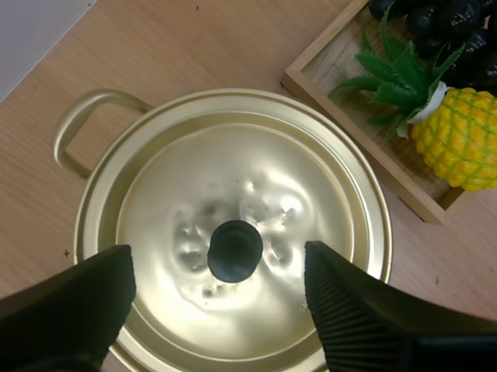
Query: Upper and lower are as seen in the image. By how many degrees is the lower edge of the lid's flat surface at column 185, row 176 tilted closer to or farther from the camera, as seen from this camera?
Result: 2° closer
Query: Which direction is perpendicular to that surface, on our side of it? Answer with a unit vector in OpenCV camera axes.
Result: (0.00, 0.00, -1.00)
